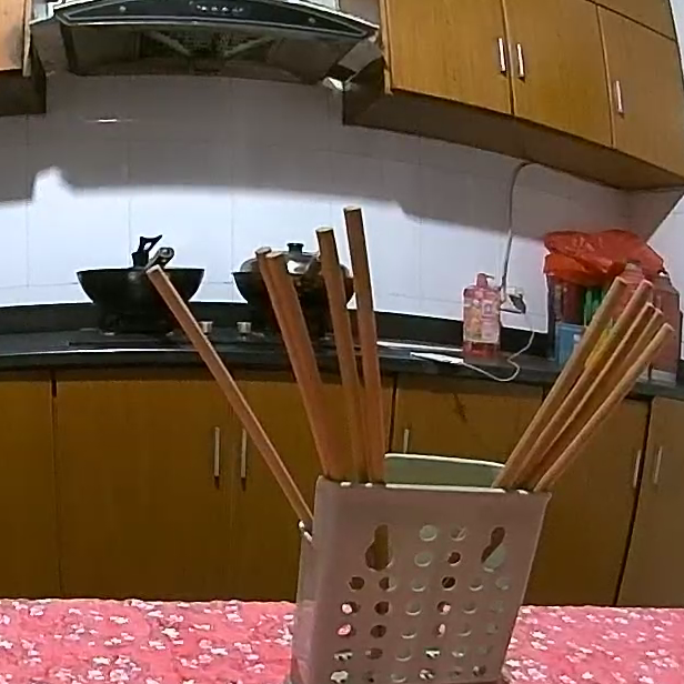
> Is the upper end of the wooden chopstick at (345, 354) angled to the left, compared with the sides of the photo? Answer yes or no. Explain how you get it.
Ends: upper (324, 227); lower (362, 481)
Result: Yes.
